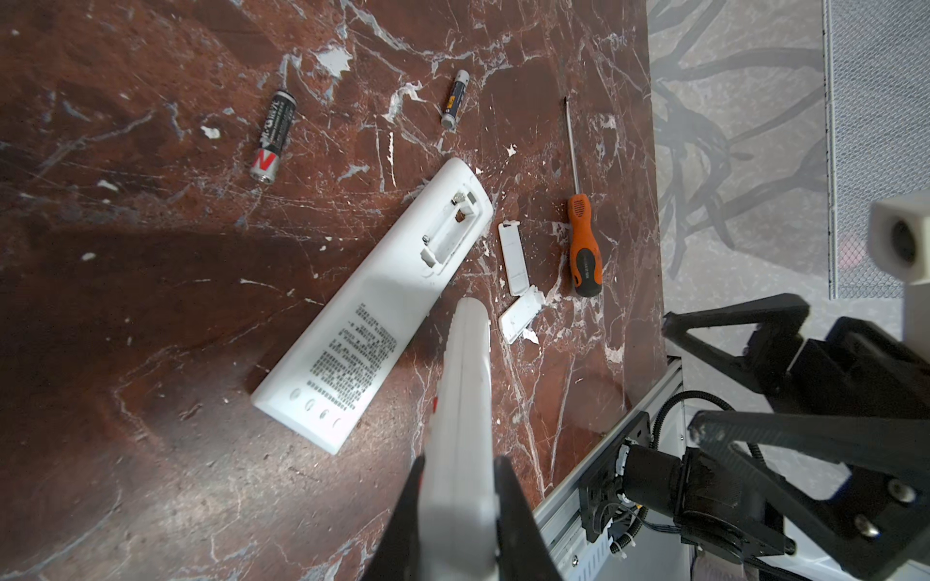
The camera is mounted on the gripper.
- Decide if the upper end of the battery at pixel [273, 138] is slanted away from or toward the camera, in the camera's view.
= away
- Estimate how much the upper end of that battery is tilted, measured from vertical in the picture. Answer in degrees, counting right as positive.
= 17
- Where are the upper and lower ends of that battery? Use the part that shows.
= [287, 92] and [259, 181]
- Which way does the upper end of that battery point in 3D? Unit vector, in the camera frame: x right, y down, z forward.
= x=0.17, y=-0.97, z=0.19
